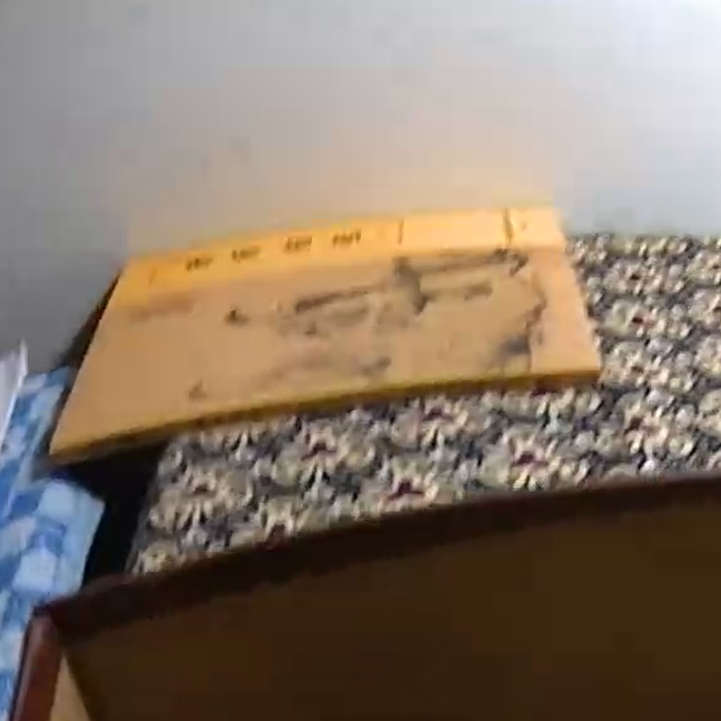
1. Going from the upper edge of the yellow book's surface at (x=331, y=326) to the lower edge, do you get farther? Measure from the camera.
No
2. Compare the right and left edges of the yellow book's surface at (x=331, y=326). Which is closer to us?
Right
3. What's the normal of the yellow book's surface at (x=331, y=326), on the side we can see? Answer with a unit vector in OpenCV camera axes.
[-0.12, -0.82, -0.56]
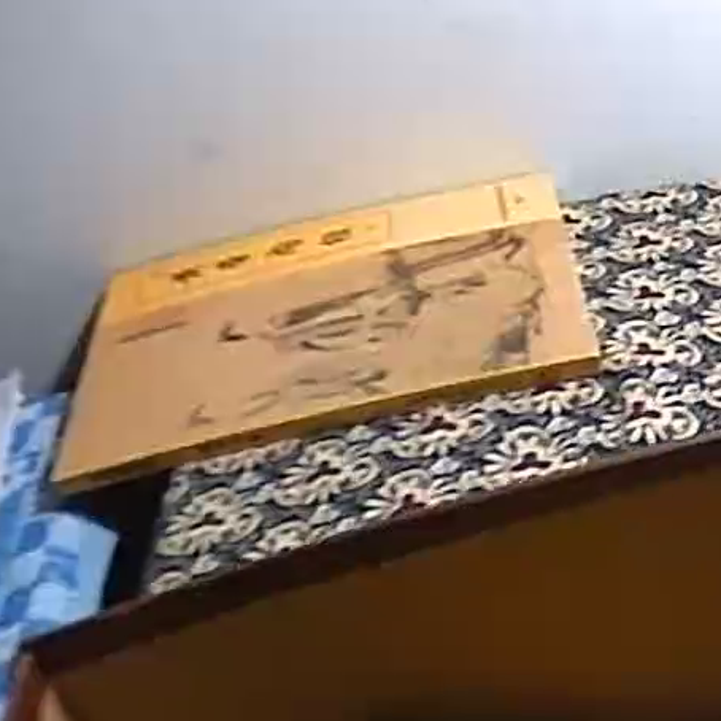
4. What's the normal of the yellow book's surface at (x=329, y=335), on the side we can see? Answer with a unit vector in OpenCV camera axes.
[-0.26, -0.78, -0.57]
